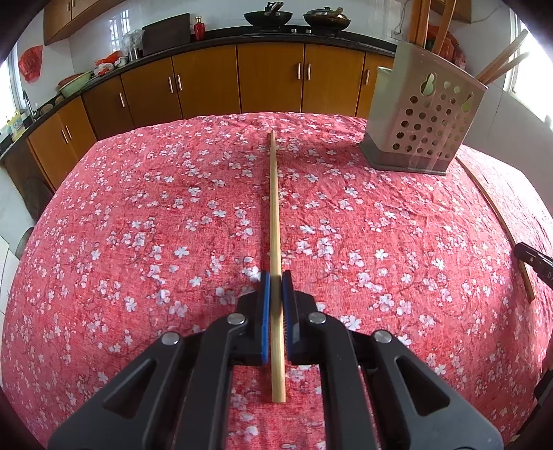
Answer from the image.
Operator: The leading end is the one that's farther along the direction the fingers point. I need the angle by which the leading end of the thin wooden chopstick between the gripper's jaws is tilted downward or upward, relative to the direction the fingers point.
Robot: Up by 37 deg.
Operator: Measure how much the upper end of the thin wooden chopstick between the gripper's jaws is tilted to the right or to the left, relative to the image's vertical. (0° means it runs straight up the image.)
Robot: Left by 1 deg.
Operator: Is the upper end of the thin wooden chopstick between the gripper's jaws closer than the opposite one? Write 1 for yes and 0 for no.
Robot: 0
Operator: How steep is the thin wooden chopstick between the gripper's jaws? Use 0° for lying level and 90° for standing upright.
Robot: 0 deg.
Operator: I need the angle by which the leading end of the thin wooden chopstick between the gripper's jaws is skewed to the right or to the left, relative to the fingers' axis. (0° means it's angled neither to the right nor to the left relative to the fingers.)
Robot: Left by 1 deg.
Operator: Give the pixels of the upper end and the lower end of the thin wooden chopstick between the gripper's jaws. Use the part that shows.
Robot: (272, 130) and (279, 402)
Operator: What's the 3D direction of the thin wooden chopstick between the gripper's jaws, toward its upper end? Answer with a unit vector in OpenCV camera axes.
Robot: x=-0.02, y=-0.78, z=0.62
